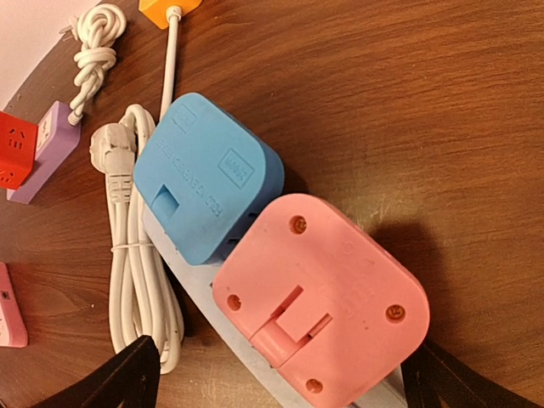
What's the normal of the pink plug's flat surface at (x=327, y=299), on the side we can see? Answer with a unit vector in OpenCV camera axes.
(-0.47, -0.08, -0.88)
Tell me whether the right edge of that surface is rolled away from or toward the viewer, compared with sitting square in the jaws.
Toward
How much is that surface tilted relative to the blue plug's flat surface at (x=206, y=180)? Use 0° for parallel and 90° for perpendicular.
6°
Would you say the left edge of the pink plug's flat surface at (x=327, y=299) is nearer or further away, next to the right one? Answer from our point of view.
Further away
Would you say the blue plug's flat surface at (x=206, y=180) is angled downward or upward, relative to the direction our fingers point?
Up
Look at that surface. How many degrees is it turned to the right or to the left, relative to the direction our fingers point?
Left by 23°
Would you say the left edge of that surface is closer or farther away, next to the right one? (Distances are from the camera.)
Farther away
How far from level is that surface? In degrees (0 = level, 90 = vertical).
5°
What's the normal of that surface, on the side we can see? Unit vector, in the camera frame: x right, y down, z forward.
(-0.38, -0.08, -0.92)
